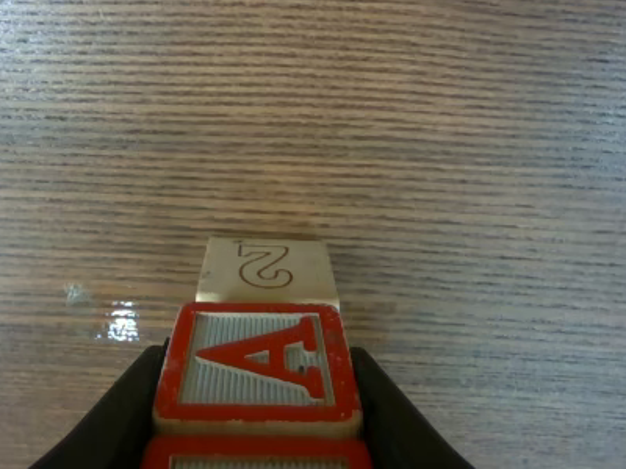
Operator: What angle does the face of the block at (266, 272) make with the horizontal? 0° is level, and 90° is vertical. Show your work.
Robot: Normal (right, down, forward): (0.06, -0.93, -0.36)
Up: (0.08, 0.41, -0.91)
Result: 87 degrees
